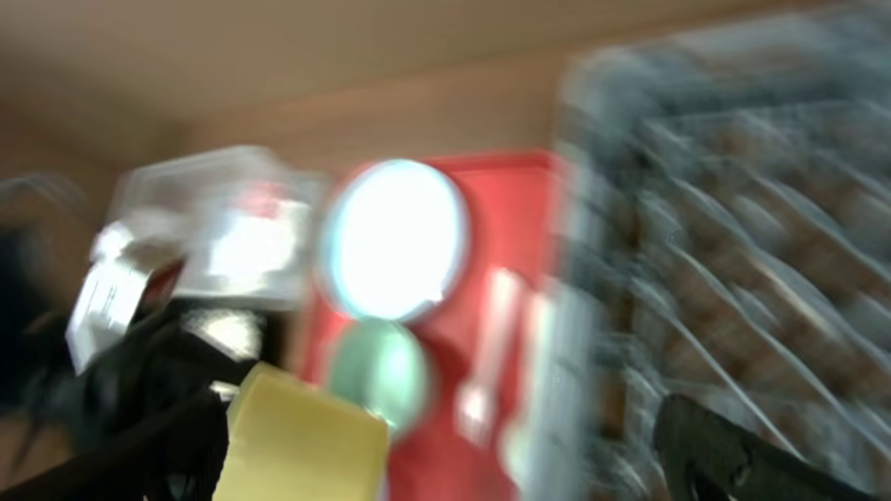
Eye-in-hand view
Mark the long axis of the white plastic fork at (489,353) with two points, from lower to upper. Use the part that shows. (466,443) and (510,269)
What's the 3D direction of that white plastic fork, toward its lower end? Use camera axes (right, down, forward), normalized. x=-0.26, y=0.96, z=-0.13
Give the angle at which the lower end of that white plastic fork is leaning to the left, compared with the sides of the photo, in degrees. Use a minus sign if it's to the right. 14
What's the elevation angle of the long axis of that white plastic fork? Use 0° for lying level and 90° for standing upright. 0 degrees
